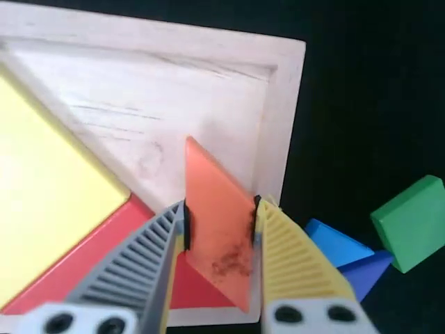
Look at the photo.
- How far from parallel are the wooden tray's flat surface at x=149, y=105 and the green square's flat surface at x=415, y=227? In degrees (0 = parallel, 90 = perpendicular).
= 1 degree
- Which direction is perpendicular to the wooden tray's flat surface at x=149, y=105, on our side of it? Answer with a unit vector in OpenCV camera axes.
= x=0.20, y=0.26, z=-0.95
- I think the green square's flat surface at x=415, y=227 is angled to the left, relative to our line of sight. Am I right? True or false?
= False
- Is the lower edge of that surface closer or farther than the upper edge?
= Farther
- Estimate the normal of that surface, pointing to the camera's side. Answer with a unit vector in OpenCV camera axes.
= x=0.19, y=0.24, z=-0.95
